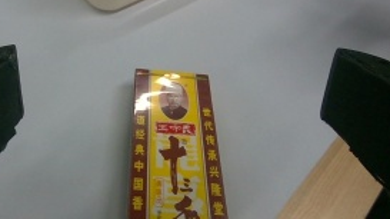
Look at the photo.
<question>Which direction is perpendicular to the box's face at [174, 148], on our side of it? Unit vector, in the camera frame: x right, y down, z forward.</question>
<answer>(0.24, -0.53, -0.82)</answer>
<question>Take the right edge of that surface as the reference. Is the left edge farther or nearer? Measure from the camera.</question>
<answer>nearer</answer>
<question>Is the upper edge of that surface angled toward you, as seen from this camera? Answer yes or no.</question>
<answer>no</answer>
